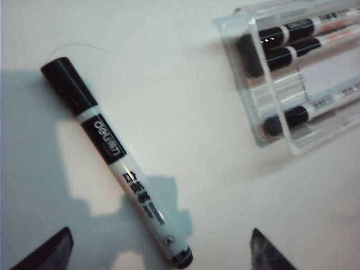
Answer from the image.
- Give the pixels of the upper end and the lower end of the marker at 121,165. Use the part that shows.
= 56,59 and 184,268
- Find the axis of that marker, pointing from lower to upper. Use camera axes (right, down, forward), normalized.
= [-0.48, -0.86, -0.14]
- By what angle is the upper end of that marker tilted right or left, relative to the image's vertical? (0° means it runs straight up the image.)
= Left by 31 degrees.
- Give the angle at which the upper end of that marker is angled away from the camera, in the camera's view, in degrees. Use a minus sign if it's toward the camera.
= -9
